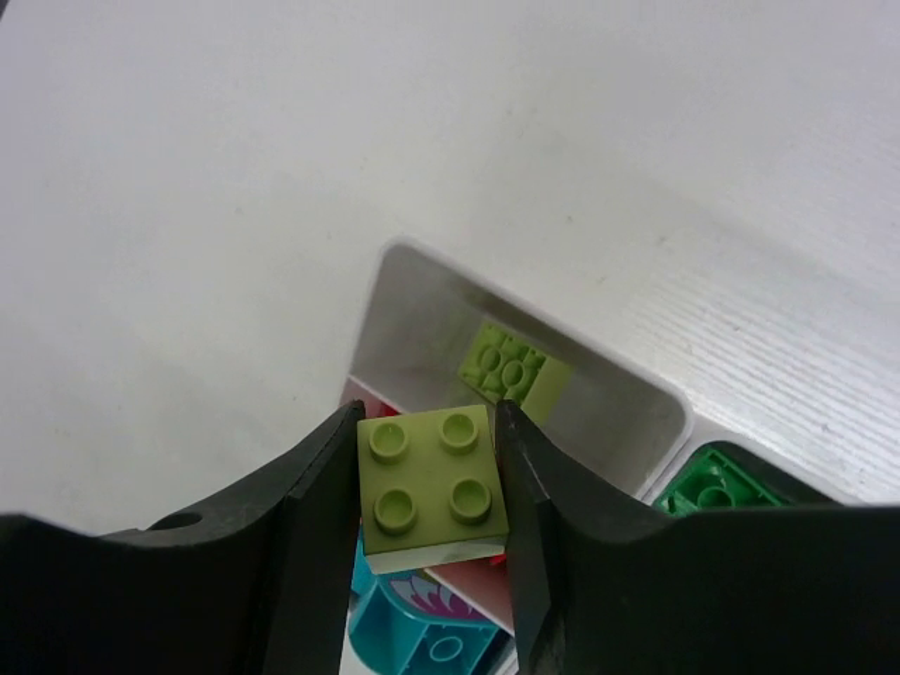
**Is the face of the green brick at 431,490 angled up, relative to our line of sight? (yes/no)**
yes

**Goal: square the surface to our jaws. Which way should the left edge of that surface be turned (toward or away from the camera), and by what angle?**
0 degrees

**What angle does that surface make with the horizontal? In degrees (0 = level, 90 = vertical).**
36 degrees

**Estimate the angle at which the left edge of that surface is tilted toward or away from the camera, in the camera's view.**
3 degrees away

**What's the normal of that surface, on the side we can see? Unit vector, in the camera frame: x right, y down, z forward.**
(-0.02, -0.56, -0.83)

